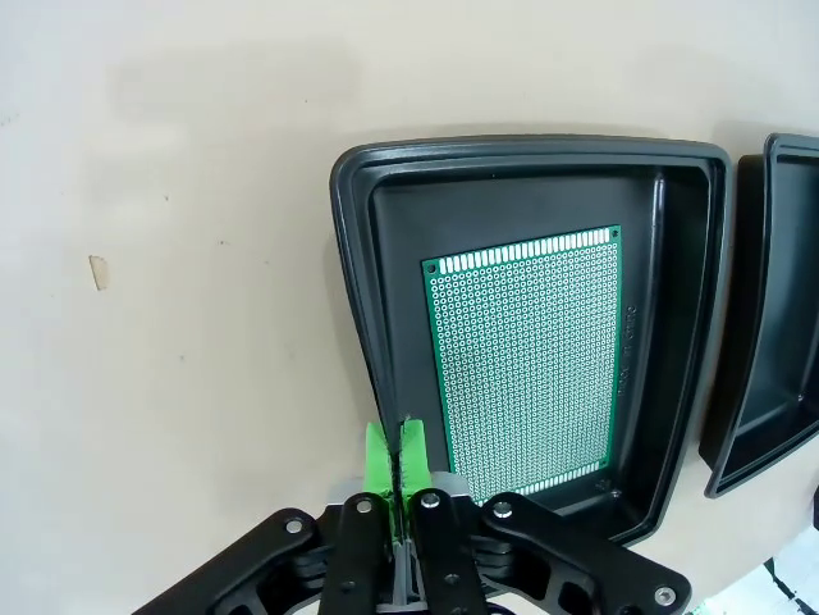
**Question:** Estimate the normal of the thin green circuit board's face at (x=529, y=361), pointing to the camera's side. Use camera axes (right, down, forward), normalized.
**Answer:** (0.21, 0.33, -0.92)

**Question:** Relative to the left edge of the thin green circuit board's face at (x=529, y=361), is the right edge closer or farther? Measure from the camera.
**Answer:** Farther.

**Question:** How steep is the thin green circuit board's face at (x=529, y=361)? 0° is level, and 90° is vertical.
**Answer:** 1°.

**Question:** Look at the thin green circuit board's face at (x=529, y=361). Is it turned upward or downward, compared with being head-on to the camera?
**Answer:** Down.

